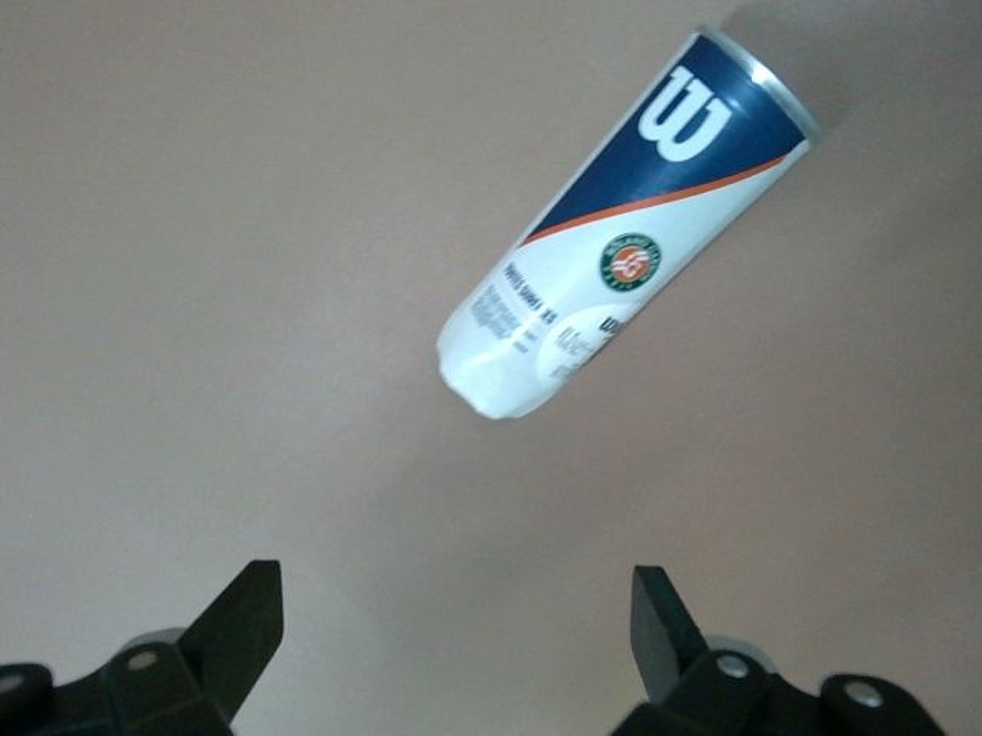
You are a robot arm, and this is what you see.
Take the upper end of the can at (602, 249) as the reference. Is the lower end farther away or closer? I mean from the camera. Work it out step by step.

Ends: lower (462, 398); upper (769, 71)
Axis, upper to lower (right, down, forward): [-0.62, 0.67, 0.41]
Result: farther away

